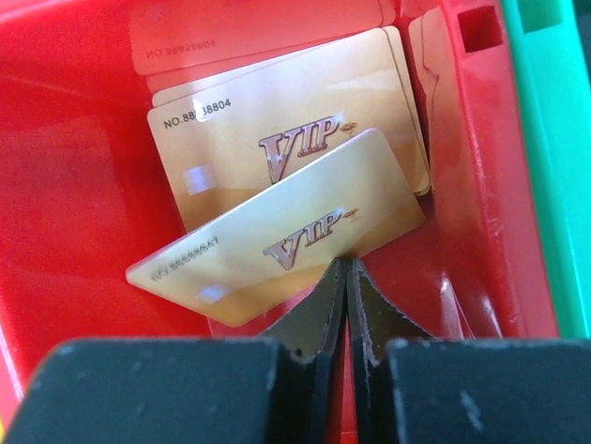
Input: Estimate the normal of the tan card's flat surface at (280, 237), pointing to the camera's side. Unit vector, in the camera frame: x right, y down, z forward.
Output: x=0.17, y=0.53, z=-0.83
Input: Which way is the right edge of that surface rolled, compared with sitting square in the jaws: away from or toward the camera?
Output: Away from the camera.
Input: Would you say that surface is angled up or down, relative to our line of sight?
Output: Down.
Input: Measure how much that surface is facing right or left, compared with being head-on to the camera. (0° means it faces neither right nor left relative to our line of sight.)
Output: 10 degrees right.
